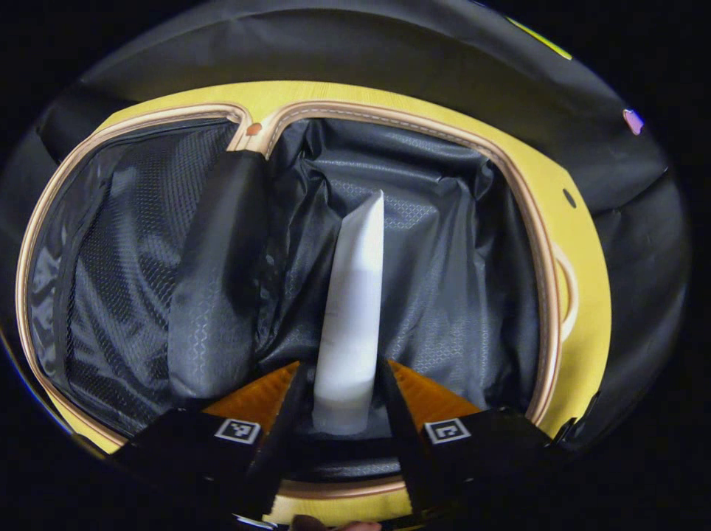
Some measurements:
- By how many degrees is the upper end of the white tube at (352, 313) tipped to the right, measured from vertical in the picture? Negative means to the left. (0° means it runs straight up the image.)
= 6
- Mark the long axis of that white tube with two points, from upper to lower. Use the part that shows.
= (364, 189) and (339, 435)
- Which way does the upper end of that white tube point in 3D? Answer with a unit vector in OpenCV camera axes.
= [0.08, -0.95, 0.30]
